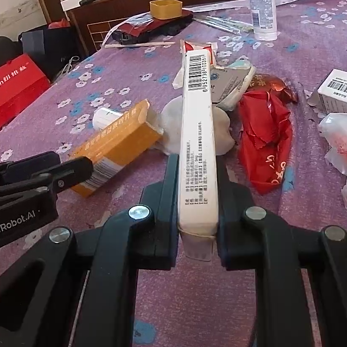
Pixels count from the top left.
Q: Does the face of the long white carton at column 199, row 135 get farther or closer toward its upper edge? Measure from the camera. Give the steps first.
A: Normal (right, down, forward): x=-0.19, y=-0.52, z=-0.83
Result: Farther
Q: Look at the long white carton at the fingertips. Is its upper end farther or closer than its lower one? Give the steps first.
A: Ends: upper column 198, row 44; lower column 198, row 260
Axis, lower to upper (right, down, forward): x=0.06, y=-0.86, z=0.51
Result: Farther
